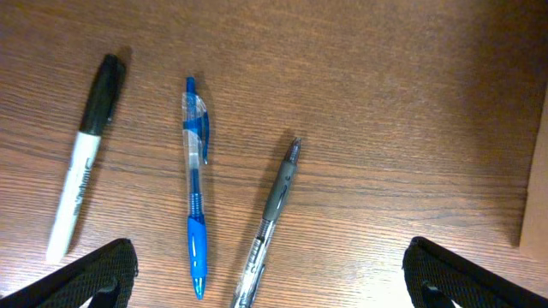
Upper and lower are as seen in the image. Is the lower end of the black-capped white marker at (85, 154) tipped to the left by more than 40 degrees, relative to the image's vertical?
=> no
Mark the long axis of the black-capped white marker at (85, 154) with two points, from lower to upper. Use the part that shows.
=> (51, 263) and (116, 56)
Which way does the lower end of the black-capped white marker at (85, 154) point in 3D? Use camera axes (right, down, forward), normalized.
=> (-0.33, 0.94, 0.05)
